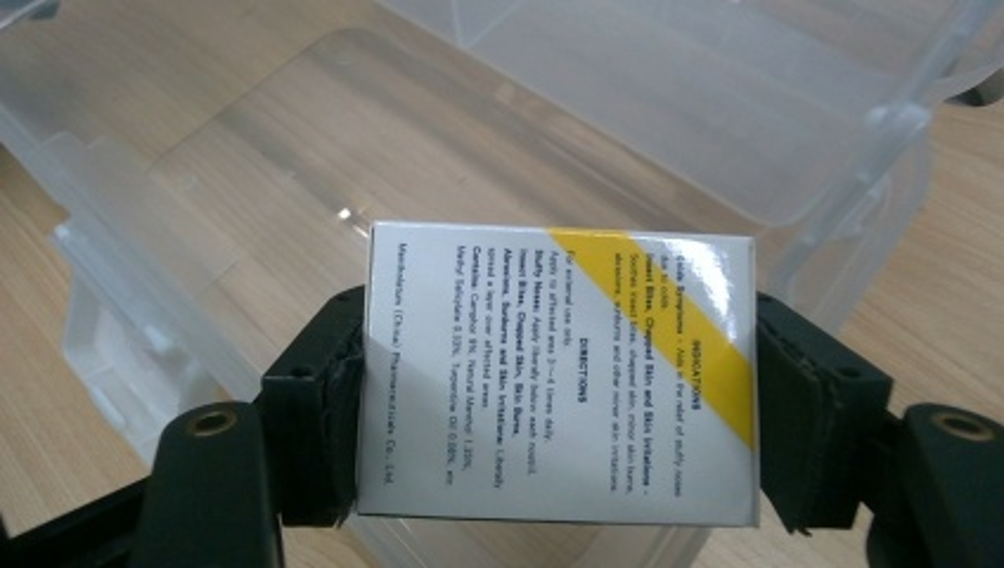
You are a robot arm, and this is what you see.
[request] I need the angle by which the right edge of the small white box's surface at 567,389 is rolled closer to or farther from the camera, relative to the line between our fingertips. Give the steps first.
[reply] Normal (right, down, forward): [0.01, -0.15, -0.99]
Line between the fingertips: [1.00, 0.01, 0.01]
Result: 0 deg
